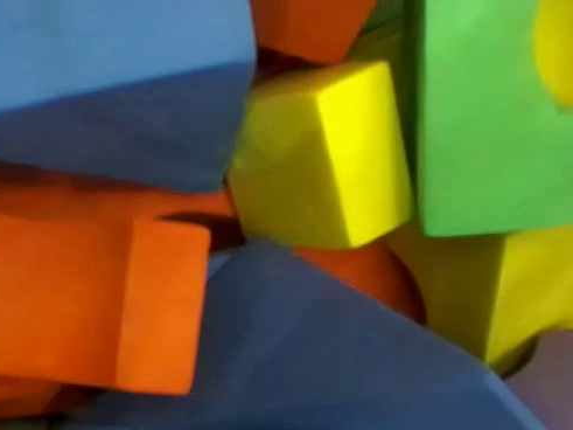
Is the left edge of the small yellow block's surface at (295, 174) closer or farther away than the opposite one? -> Farther away
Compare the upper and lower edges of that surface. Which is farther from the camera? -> Lower
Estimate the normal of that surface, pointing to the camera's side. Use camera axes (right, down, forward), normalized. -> [-0.70, 0.37, -0.61]
